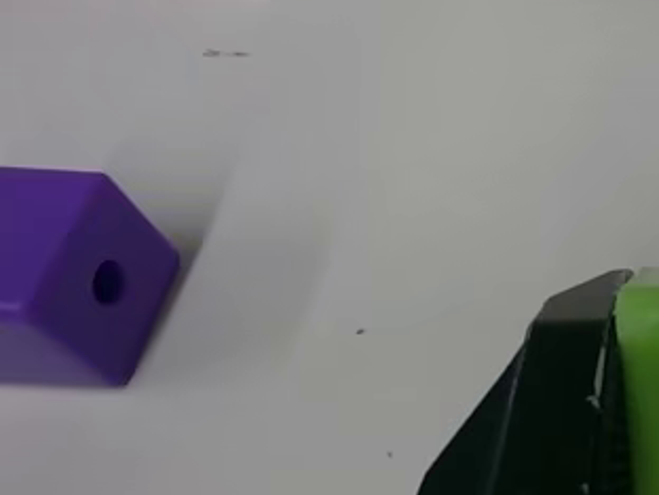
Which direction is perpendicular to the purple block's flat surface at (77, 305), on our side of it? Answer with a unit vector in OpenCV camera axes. [0.86, 0.08, -0.50]
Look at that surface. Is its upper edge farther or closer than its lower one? closer
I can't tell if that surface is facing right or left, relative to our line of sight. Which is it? right
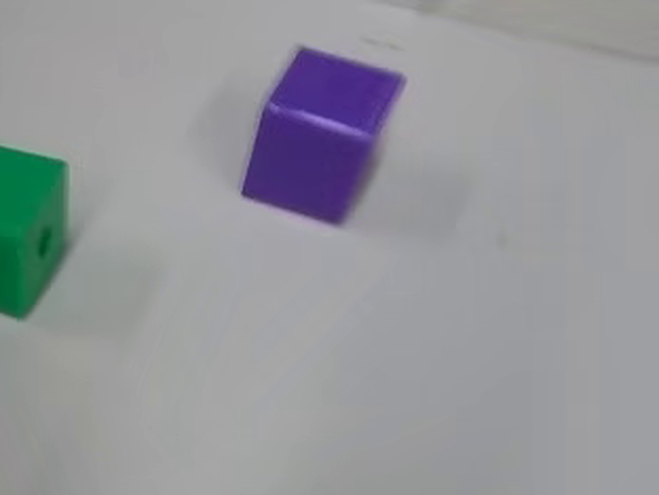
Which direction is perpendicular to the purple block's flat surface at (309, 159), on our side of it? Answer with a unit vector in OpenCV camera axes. [-0.23, 0.51, -0.83]
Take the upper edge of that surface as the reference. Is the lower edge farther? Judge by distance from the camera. yes
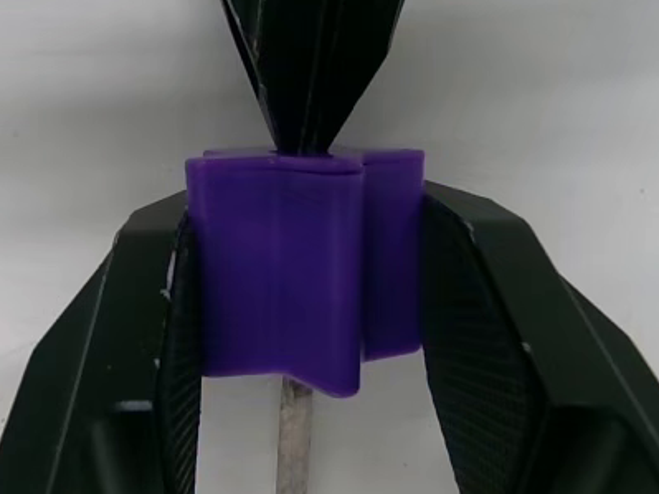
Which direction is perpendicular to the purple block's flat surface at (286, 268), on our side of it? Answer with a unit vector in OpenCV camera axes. [-0.06, 0.24, -0.97]
